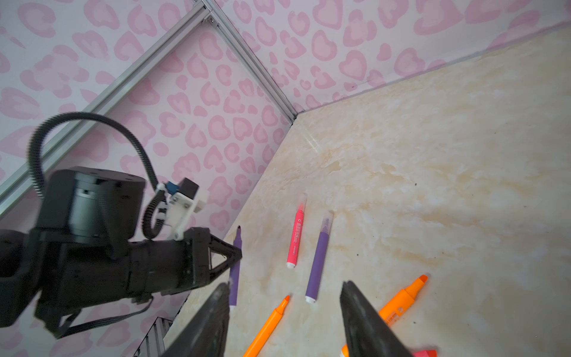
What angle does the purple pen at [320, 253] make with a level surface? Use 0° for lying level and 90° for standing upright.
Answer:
1°
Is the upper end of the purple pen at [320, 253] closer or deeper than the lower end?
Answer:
deeper
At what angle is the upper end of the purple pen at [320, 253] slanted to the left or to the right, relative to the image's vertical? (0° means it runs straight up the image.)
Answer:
right by 12°
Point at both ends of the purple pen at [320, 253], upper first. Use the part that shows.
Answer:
[329, 210] and [310, 303]
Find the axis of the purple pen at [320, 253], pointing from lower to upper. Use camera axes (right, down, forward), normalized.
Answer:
x=0.31, y=-0.78, z=0.55
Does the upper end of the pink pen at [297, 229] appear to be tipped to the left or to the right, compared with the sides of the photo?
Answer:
right
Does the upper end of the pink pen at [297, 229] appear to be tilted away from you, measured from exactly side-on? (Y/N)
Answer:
Y
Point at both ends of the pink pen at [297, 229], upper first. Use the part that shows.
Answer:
[303, 193] and [290, 268]
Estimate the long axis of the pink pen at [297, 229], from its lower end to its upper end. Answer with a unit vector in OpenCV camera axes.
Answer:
x=0.21, y=-0.73, z=0.65
